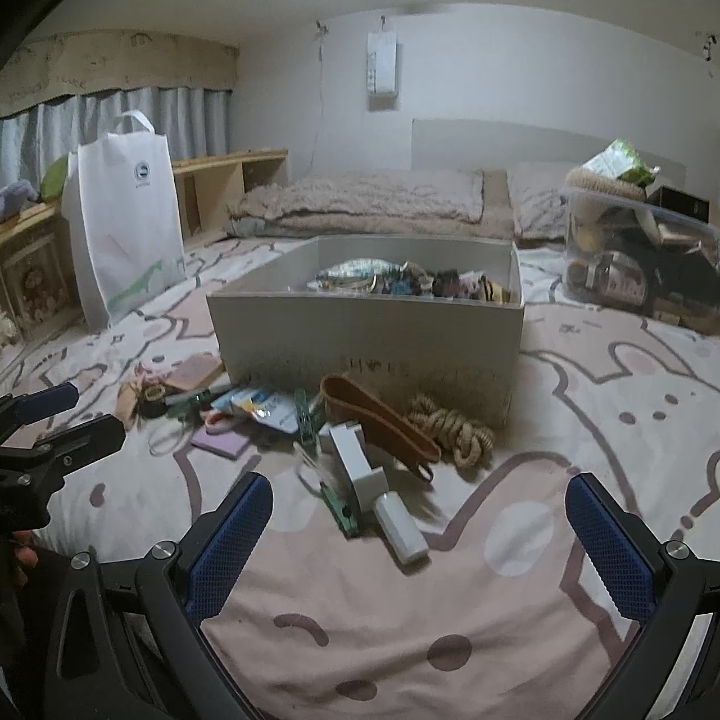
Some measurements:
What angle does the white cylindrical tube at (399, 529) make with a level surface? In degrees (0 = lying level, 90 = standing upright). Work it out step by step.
Ends: upper (382, 494); lower (417, 563)
Axis, lower to upper (right, down, forward): [-0.34, -0.65, 0.68]
Up: [-0.10, -0.87, -0.49]
Result: 15 degrees
